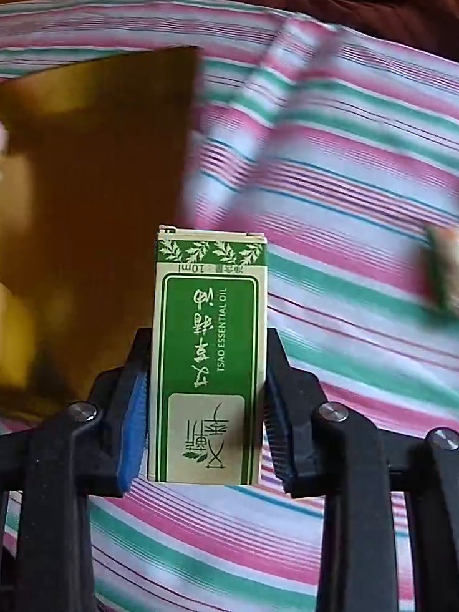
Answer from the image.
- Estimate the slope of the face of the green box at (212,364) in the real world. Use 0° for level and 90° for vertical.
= 19°
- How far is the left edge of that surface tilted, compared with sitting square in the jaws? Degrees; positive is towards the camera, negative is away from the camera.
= -1
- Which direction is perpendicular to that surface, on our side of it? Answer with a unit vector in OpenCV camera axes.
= [0.04, -0.05, -1.00]
